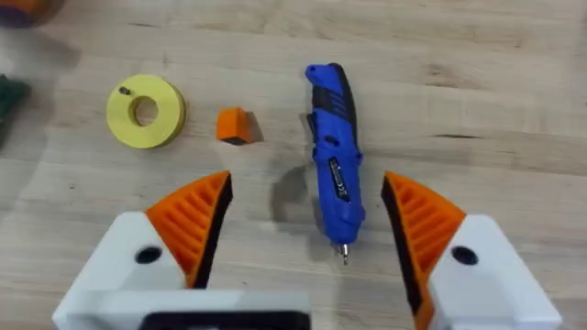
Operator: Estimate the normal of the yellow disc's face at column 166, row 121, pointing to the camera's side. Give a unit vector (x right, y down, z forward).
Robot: x=-0.04, y=-0.01, z=-1.00
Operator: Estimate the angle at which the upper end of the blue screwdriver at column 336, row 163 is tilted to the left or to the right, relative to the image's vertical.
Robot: To the left by 4 degrees.
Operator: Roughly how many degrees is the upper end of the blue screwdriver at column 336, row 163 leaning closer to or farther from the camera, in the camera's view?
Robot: Farther from the camera by 3 degrees.
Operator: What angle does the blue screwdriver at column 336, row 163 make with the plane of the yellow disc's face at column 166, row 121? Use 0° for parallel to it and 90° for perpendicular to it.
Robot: 2 degrees.
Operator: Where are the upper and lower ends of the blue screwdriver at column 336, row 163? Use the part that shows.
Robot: column 329, row 63 and column 344, row 264
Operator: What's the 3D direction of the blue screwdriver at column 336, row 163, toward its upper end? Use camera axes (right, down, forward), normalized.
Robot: x=-0.07, y=-1.00, z=0.05
